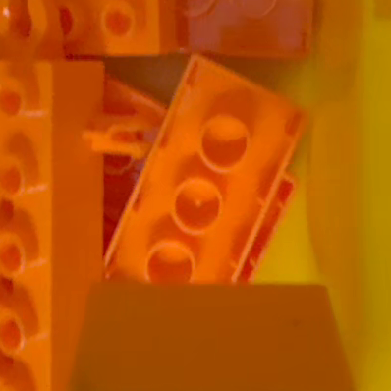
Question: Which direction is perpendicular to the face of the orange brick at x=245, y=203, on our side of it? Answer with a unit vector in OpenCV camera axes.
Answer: x=0.06, y=0.26, z=-0.96

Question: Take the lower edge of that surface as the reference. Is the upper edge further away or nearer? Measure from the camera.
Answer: nearer

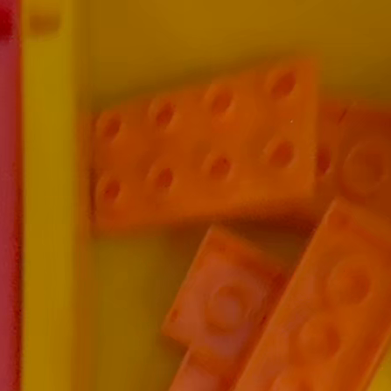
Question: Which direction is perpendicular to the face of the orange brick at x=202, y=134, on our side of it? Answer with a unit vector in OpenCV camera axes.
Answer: x=-0.12, y=-0.36, z=-0.92

